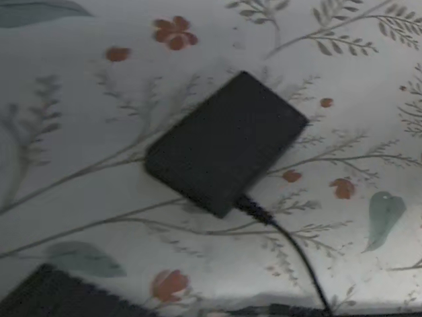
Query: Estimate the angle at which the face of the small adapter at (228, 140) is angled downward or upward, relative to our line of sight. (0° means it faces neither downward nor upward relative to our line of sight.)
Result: 22° up
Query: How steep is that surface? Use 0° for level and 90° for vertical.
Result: 1°
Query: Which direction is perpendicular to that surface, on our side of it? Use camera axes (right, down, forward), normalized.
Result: x=0.12, y=-0.34, z=-0.93
